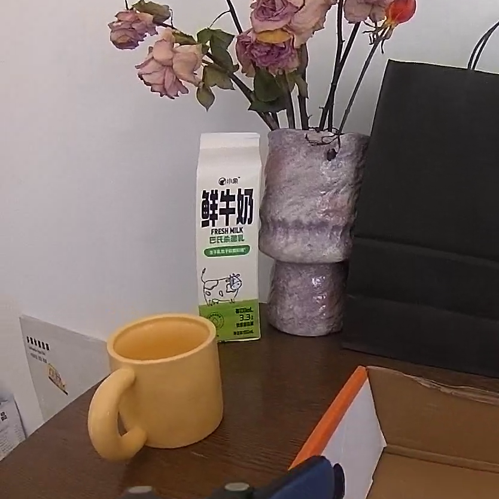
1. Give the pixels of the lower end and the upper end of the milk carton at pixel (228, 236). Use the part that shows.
(229, 341) and (237, 132)
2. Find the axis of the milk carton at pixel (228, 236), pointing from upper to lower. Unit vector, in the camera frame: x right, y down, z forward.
(-0.02, 0.98, 0.17)
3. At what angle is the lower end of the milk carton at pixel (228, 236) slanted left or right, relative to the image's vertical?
Left by 2 degrees
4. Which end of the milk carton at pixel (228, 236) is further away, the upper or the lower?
Lower
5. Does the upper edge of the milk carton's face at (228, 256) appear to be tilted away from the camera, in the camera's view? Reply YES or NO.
NO
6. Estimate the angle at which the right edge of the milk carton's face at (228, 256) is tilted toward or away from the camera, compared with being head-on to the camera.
Away by 3 degrees
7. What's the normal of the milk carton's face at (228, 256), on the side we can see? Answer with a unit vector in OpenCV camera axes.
(0.10, 0.20, -0.97)
